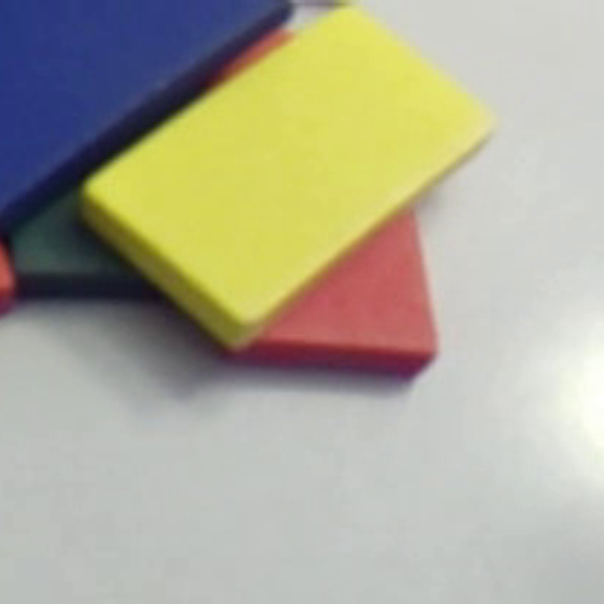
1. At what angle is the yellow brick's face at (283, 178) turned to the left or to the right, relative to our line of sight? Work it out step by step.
Normal (right, down, forward): x=0.26, y=-0.46, z=-0.85
Result: Right by 16°.
